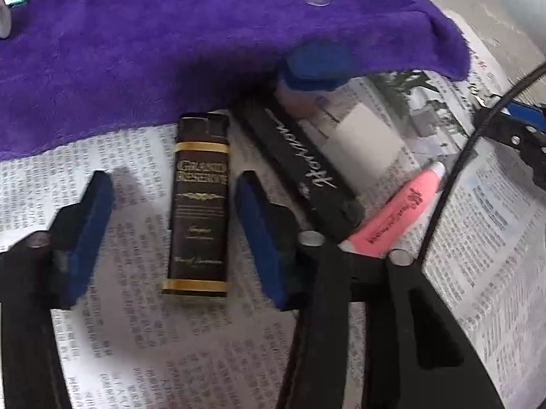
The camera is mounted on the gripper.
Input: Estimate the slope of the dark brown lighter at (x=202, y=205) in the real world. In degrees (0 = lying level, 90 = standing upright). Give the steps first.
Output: Ends: upper (x=204, y=112); lower (x=197, y=296)
Axis, lower to upper (right, down, forward): [-0.06, -0.96, 0.26]
Up: [0.26, -0.31, -0.91]
Result: 2°
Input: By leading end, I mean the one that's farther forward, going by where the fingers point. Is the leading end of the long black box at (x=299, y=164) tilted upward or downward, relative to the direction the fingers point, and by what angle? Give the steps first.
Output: Ends: upper (x=246, y=94); lower (x=350, y=235)
Axis, lower to upper (right, down, forward): [-0.55, -0.82, 0.15]
Fingers: [-0.29, -0.56, 0.78]
Result: 35° up
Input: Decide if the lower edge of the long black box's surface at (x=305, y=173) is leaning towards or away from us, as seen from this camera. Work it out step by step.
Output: Normal (right, down, forward): [0.16, -0.28, -0.95]
Result: towards
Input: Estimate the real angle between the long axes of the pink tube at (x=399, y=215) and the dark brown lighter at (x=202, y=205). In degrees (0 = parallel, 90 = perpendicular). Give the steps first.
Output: Ends: upper (x=444, y=164); lower (x=349, y=260)
Axis, lower to upper (right, down, forward): [0.80, -0.46, 0.39]
Other ends: upper (x=204, y=112); lower (x=197, y=296)
Other axis, lower to upper: [-0.06, -0.96, 0.26]
Result: 61°
